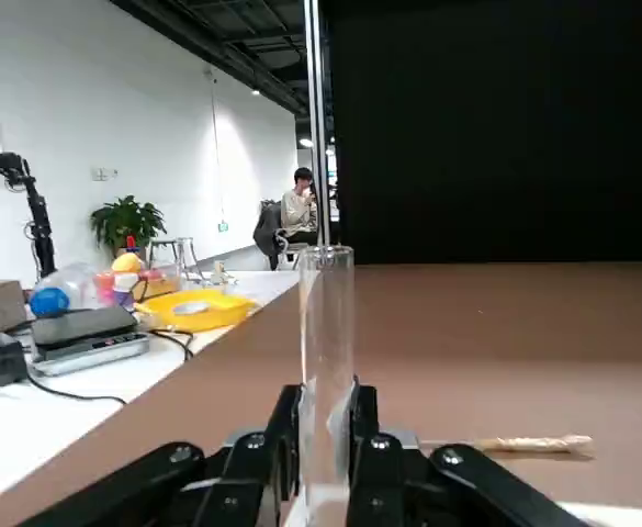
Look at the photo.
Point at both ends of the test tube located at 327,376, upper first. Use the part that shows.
330,246 and 323,526
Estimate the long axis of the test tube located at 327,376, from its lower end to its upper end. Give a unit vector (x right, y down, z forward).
x=0.03, y=-1.00, z=-0.09
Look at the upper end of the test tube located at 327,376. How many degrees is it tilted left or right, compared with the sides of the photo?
2° right.
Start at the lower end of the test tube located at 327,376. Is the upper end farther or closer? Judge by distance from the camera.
Closer.
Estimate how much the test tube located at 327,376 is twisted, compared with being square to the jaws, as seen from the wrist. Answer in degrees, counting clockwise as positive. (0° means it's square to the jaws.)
2
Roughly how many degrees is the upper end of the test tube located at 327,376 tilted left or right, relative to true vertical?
5° right.
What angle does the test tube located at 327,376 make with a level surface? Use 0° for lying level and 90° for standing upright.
84°.
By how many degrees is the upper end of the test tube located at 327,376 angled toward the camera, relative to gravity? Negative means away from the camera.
-4
